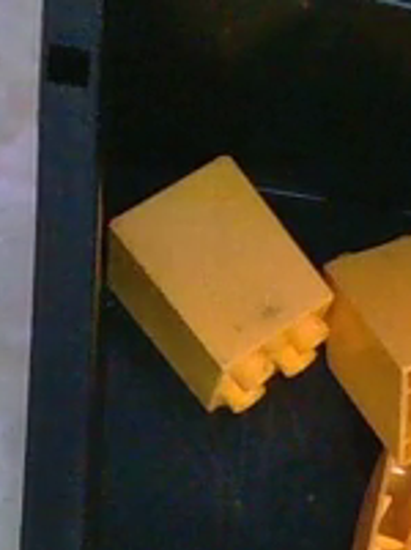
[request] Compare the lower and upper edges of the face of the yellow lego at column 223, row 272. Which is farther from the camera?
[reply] upper
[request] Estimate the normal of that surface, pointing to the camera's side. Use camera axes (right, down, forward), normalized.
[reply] x=0.11, y=-0.39, z=-0.91
